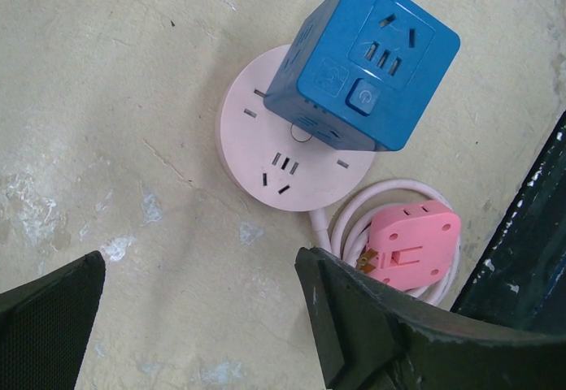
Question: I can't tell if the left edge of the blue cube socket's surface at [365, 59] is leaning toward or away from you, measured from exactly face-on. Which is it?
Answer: Toward me.

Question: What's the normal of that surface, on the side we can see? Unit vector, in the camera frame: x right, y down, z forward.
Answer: x=0.27, y=0.15, z=-0.95

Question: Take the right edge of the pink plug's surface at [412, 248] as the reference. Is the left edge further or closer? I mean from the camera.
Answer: Closer.

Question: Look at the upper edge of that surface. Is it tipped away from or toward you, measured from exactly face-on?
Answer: Toward me.

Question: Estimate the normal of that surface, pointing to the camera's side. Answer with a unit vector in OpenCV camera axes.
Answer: x=0.22, y=0.49, z=-0.84

